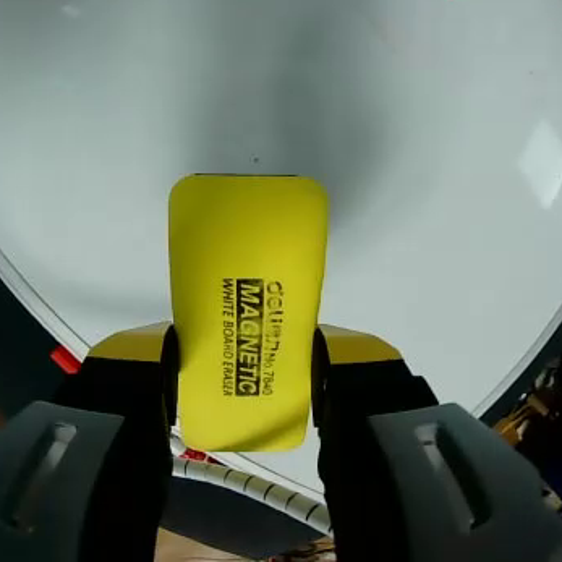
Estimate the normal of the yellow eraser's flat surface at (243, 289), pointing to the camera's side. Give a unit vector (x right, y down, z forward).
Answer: [0.13, 0.22, -0.97]
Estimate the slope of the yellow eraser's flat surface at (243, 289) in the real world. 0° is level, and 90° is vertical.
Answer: 8°
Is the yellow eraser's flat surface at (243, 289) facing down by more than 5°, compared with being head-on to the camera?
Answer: yes
